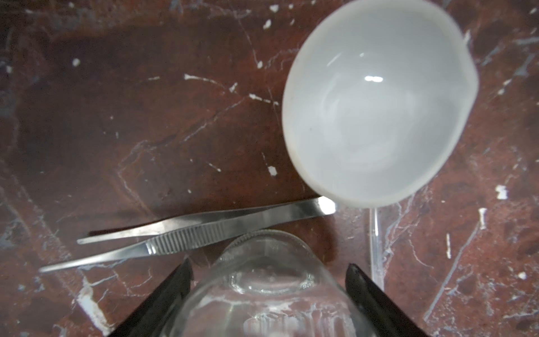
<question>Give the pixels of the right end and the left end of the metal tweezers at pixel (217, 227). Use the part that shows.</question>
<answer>(334, 200) and (39, 267)</answer>
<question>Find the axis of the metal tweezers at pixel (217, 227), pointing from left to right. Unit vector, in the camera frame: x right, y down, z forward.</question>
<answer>[0.97, -0.22, -0.06]</answer>
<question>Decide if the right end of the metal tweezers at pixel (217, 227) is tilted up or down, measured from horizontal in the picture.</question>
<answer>up</answer>
